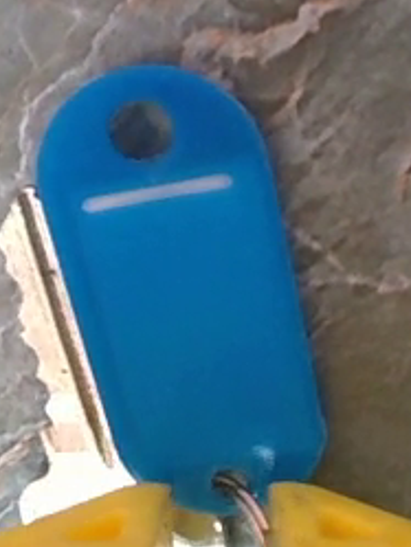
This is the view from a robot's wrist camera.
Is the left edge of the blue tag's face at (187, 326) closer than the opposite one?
No.
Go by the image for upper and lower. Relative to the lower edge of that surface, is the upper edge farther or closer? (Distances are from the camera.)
Closer.
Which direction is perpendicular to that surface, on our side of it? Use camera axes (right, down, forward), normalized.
(-0.18, 0.44, -0.88)
